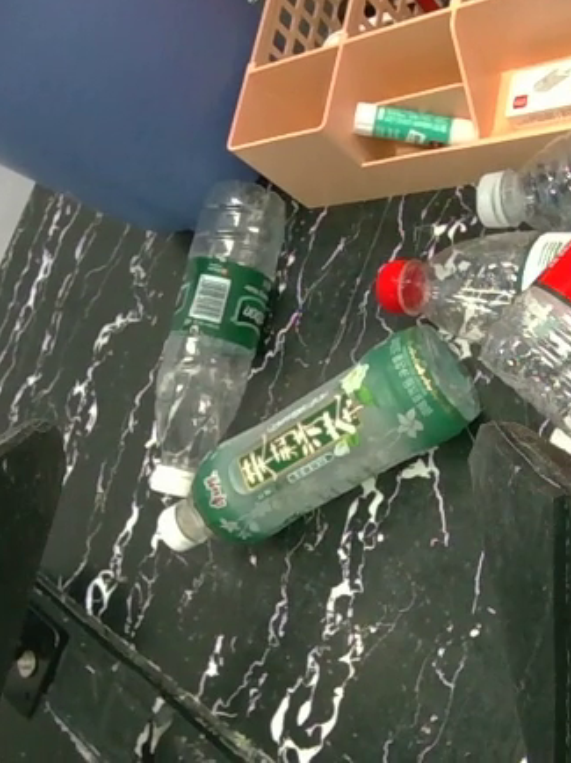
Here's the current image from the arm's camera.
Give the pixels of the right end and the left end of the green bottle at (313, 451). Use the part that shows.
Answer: (461, 363) and (162, 541)
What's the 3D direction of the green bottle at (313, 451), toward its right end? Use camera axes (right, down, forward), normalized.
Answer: (0.75, -0.49, -0.44)
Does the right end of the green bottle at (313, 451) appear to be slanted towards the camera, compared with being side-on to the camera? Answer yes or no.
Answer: yes
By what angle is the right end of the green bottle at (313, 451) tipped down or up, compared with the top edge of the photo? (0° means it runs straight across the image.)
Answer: up by 31°
